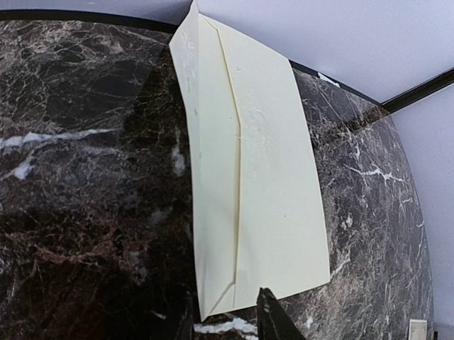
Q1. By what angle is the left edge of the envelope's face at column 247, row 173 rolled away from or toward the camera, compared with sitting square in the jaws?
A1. 36 degrees toward

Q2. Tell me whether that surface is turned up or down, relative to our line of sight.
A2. up

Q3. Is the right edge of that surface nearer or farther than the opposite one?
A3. farther

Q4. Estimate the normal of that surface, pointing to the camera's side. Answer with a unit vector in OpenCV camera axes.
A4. (0.58, -0.30, -0.76)

